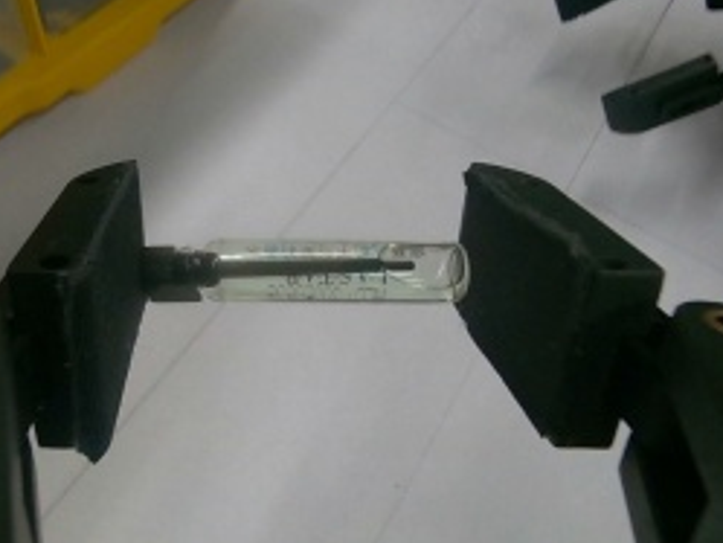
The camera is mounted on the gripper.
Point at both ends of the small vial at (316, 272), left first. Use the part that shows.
(172, 271) and (466, 273)
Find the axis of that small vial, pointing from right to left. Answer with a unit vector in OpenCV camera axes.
[-0.99, 0.00, -0.14]
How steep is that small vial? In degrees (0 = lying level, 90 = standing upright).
4 deg
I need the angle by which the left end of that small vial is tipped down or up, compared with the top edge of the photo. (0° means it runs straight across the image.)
0 deg
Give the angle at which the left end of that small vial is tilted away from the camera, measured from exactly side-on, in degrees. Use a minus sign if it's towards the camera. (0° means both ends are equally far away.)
-4
